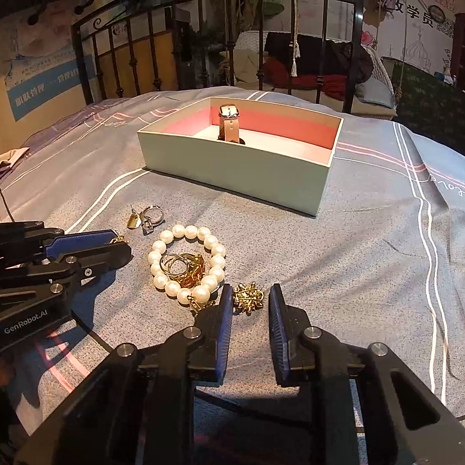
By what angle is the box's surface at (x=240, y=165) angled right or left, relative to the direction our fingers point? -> 28 deg left.
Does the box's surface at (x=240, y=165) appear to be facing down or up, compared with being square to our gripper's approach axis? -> Down.
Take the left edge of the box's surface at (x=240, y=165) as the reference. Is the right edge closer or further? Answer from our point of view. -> Closer.
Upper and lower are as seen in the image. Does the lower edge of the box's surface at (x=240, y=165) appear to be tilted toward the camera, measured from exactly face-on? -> No.
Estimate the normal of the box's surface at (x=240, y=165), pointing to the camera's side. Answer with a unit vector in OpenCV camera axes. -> x=-0.46, y=0.64, z=-0.61
